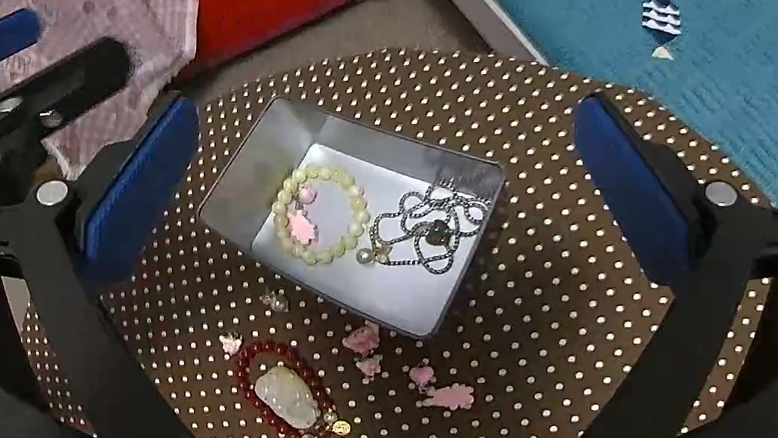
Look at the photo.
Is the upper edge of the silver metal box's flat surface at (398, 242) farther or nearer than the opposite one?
farther
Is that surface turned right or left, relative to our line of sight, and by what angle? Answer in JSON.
{"direction": "left", "degrees": 13}
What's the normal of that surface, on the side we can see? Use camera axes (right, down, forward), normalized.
x=-0.23, y=-0.26, z=-0.94
